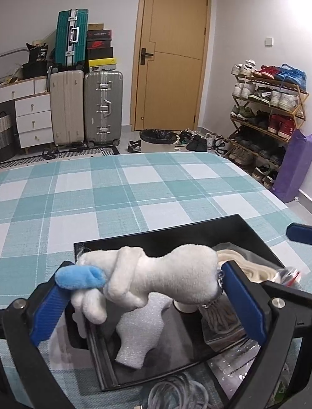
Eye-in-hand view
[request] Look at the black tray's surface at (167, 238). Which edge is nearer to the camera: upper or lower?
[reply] the upper edge
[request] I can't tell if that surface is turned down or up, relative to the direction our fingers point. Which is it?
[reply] down
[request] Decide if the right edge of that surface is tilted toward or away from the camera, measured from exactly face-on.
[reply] away from the camera
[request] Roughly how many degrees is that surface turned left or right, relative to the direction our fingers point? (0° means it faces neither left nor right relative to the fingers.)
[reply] right by 18°
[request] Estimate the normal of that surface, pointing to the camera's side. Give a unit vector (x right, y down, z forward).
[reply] (0.34, 0.47, -0.81)
